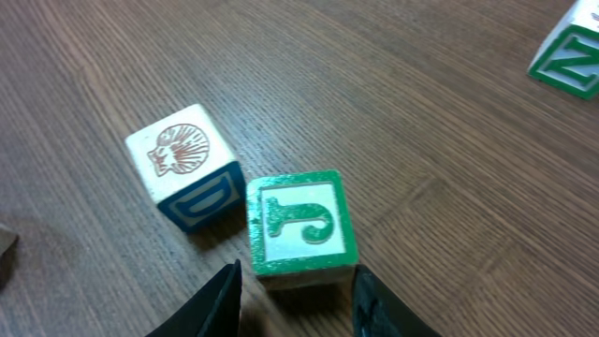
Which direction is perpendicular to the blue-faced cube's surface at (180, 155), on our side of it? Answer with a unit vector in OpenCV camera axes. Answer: [-0.01, -0.48, -0.88]
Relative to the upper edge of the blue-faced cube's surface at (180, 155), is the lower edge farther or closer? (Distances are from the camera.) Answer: closer
